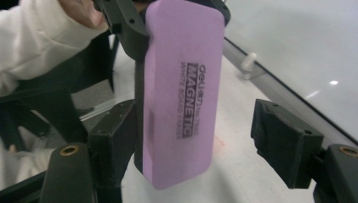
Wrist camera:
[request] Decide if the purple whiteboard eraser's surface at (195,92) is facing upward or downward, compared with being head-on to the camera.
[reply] down
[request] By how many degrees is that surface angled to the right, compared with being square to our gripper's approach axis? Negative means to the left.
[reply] 32
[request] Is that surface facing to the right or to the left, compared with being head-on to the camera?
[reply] right
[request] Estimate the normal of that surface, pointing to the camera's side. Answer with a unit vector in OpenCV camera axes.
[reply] [0.54, 0.20, -0.82]
